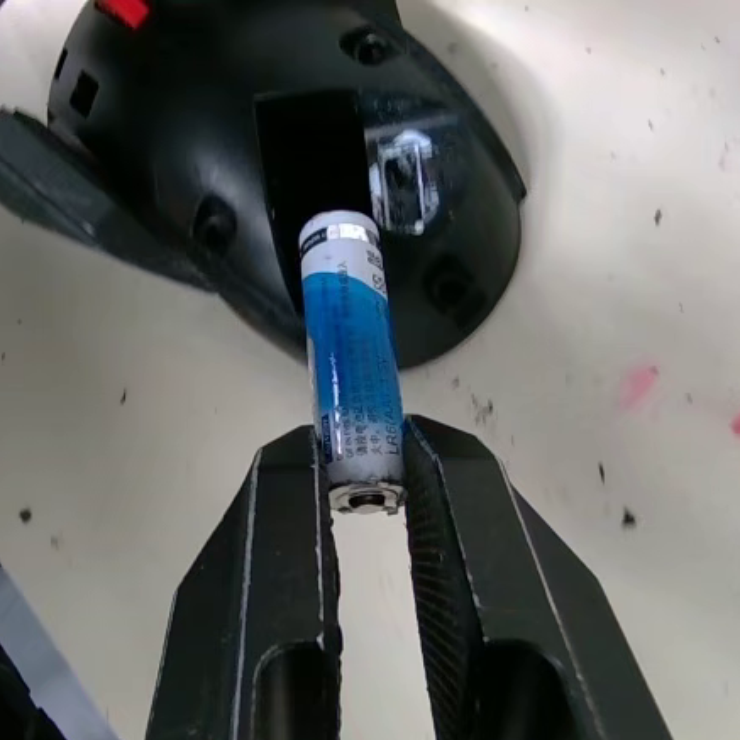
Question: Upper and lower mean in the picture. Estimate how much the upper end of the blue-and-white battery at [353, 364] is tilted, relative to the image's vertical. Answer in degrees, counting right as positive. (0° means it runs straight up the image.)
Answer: -7

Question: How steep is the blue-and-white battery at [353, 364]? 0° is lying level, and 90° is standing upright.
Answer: 25°.

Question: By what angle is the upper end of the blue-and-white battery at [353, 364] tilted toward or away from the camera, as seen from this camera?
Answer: 39° away.

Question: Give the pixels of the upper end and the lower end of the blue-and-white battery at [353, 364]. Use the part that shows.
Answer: [335, 211] and [371, 514]

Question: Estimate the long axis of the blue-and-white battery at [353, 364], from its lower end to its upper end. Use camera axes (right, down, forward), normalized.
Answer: x=-0.11, y=-0.80, z=0.59

